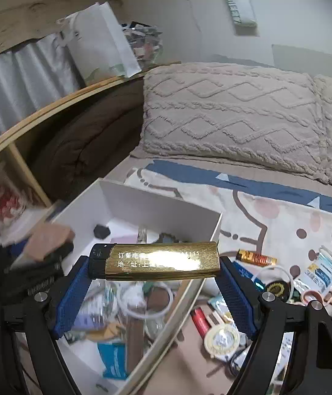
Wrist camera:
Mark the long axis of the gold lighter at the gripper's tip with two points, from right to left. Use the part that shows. (219, 259) and (88, 262)
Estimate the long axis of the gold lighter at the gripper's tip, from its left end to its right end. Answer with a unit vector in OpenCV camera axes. (1.00, -0.02, 0.06)
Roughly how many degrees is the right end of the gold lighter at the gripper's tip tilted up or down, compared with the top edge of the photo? up by 1°
